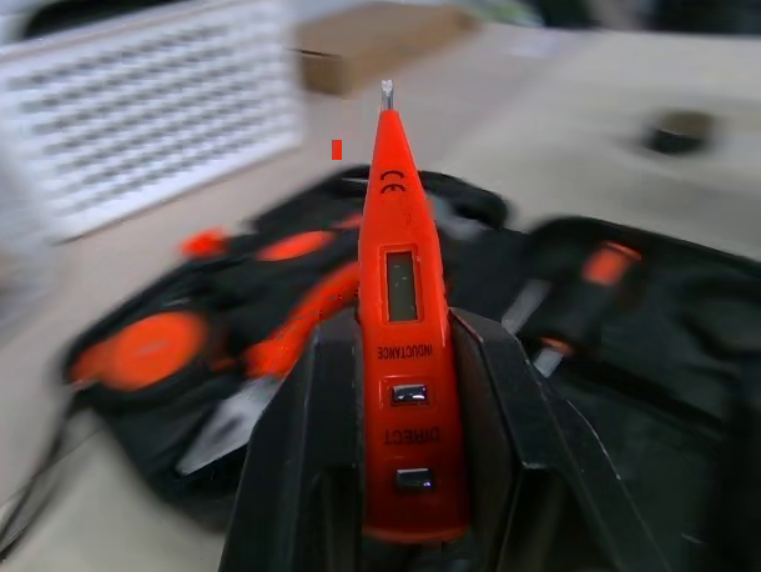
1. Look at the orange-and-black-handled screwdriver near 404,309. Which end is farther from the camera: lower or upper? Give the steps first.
Ends: lower 421,542; upper 385,81
Axis, upper to lower (right, down, forward): x=0.04, y=0.84, z=-0.54
Result: Upper.
